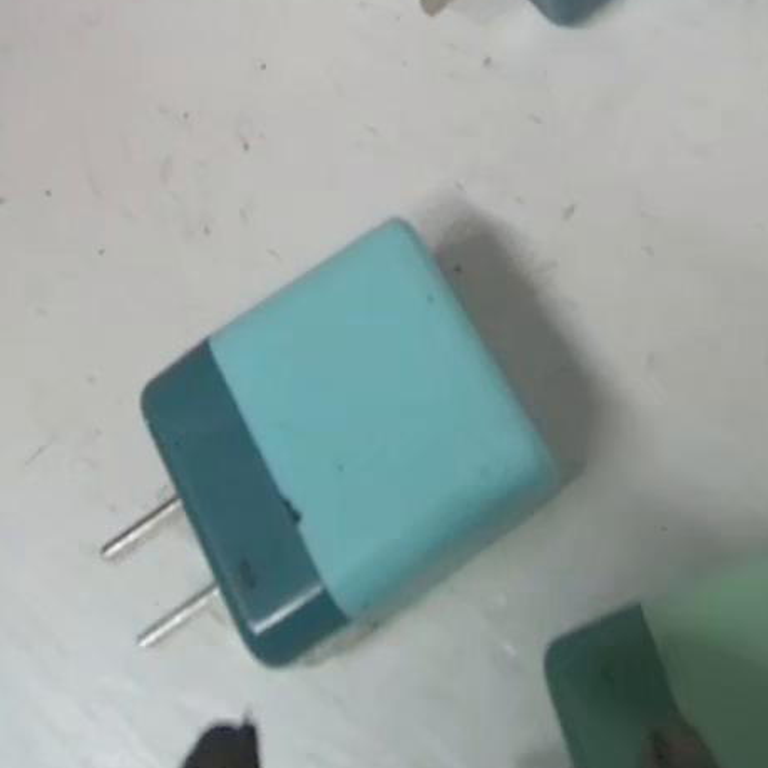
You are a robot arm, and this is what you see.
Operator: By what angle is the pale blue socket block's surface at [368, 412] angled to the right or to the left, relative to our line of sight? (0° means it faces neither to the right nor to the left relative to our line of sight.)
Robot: 13° left.
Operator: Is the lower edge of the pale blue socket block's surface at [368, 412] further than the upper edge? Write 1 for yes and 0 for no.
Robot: 0
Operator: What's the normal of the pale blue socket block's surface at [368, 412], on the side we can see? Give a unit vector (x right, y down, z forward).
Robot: (-0.21, -0.19, -0.96)
